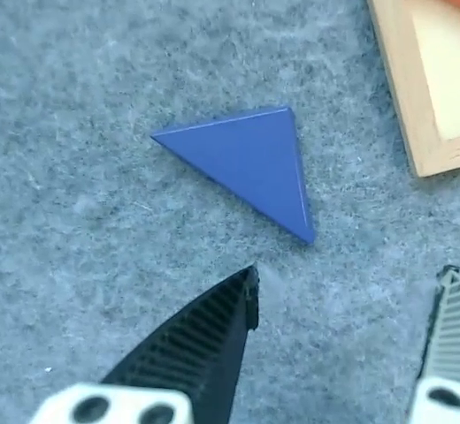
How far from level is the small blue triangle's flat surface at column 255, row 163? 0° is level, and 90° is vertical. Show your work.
Normal (right, down, forward): x=-0.19, y=0.24, z=-0.95
Up: x=-0.21, y=0.23, z=-0.95
Result: 1°

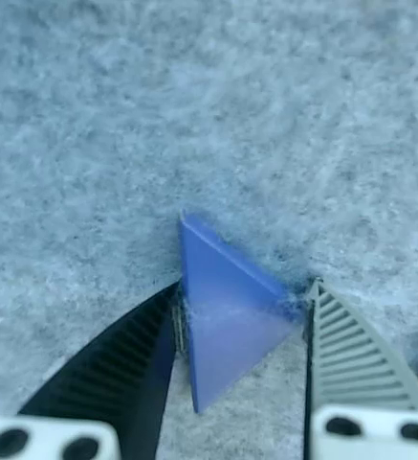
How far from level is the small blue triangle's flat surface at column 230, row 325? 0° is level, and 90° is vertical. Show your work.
Normal (right, down, forward): x=0.03, y=0.42, z=-0.91
Up: x=-0.03, y=0.43, z=-0.90
Result: 4°

